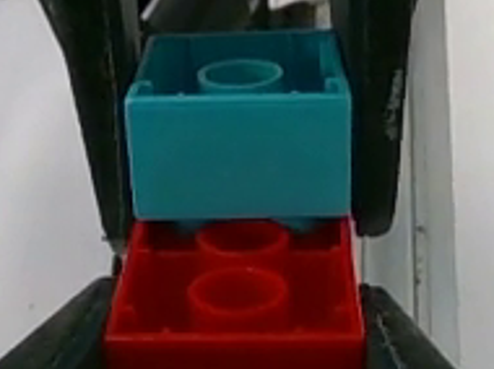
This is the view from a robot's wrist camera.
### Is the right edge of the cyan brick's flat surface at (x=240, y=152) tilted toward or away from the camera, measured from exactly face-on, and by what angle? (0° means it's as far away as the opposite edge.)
3° toward

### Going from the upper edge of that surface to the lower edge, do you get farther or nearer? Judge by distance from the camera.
farther

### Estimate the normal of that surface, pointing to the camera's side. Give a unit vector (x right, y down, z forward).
x=-0.04, y=0.38, z=-0.93

